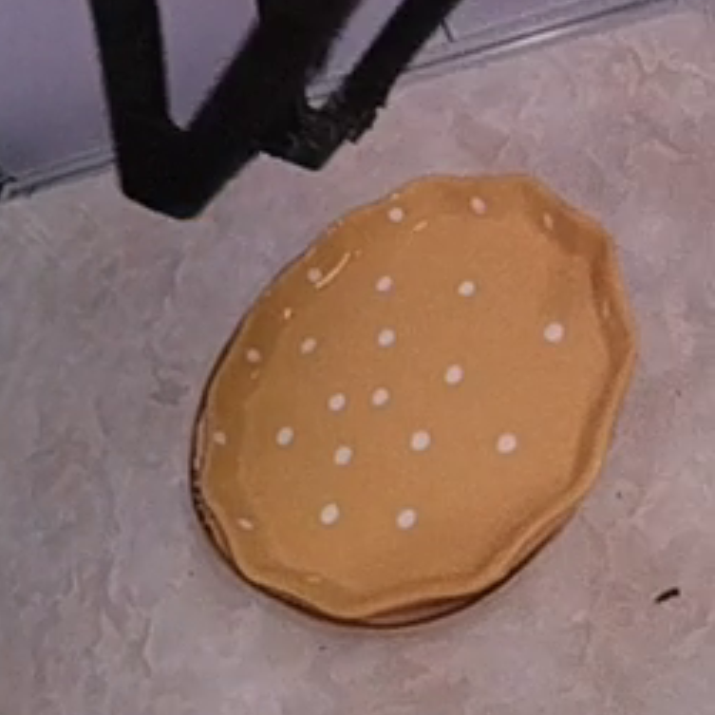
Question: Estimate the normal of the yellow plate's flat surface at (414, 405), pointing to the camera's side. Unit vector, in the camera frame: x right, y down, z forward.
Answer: x=-0.46, y=-0.51, z=-0.73

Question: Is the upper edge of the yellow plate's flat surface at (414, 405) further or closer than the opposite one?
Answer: further

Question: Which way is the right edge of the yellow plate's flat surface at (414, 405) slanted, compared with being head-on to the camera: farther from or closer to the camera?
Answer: closer

